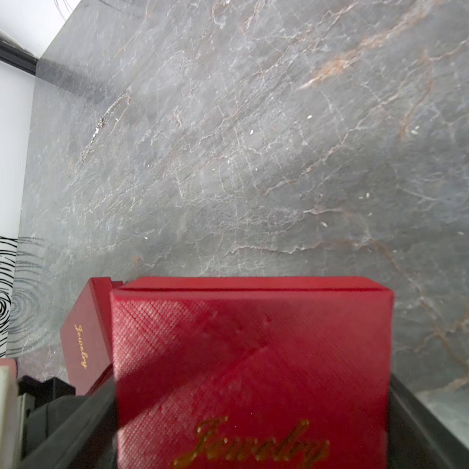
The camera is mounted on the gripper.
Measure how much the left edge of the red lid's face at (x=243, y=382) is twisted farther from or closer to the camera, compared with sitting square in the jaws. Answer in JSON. {"direction": "farther", "degrees": 1}
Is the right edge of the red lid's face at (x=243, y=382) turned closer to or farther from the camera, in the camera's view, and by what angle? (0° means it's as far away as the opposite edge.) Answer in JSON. {"direction": "closer", "degrees": 3}
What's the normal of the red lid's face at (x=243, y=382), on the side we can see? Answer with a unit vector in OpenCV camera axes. [-0.08, -0.01, -1.00]
